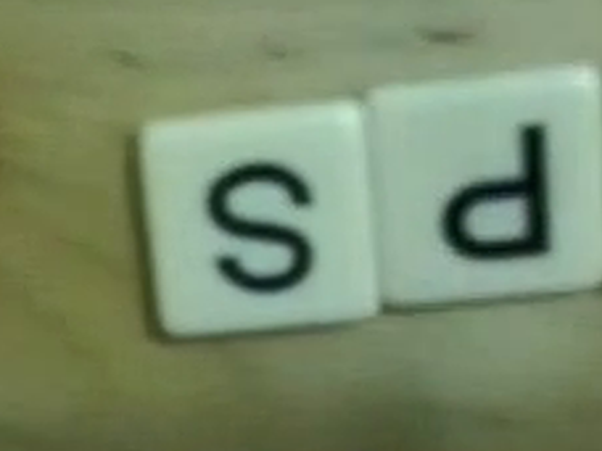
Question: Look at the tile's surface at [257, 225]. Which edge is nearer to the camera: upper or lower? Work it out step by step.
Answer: Normal (right, down, forward): (-0.02, 0.26, -0.97)
Result: the upper edge

